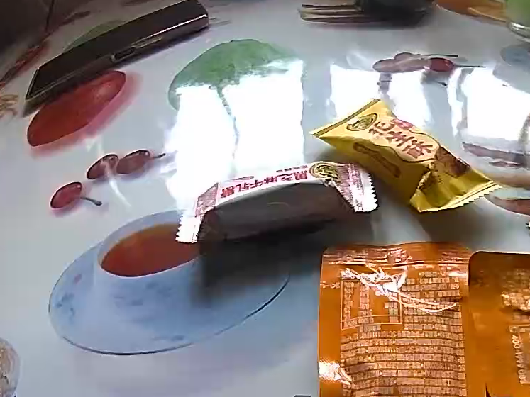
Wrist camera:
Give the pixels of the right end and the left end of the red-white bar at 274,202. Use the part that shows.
374,182 and 175,227

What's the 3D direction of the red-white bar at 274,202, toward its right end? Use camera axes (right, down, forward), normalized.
[0.98, -0.21, -0.06]

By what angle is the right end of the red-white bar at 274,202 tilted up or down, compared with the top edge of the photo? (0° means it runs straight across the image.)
Up by 13 deg

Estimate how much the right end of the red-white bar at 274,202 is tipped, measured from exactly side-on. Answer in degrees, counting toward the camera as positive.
2

